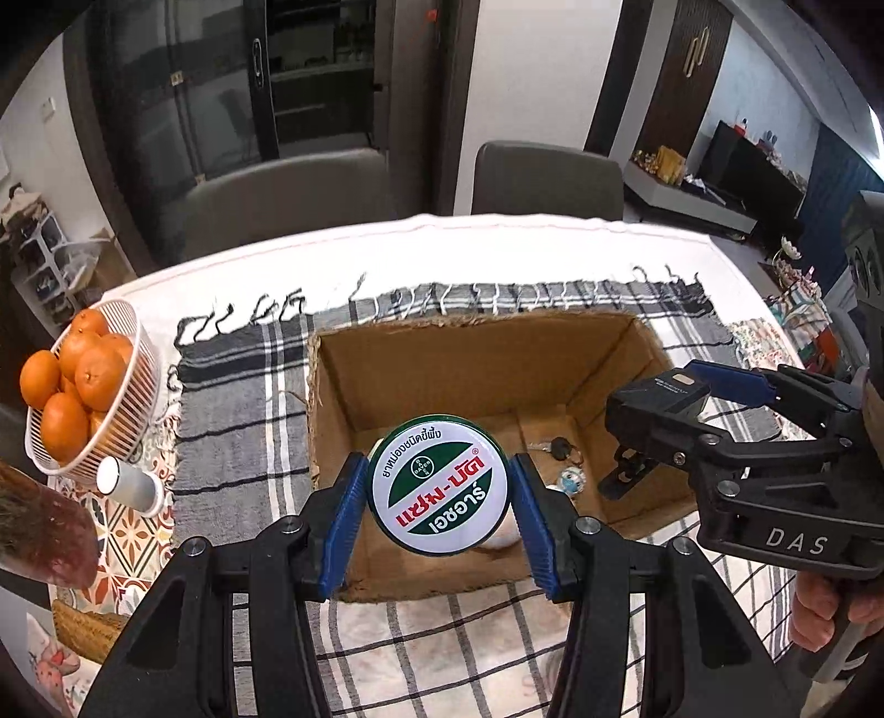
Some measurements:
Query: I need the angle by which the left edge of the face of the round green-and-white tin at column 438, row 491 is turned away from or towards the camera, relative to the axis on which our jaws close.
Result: 0 degrees
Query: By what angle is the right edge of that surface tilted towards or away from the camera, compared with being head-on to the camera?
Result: 1 degree away from the camera
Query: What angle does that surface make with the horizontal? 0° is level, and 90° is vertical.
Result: 21 degrees
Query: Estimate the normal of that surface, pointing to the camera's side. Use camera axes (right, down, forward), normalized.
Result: (0.03, -0.25, -0.97)
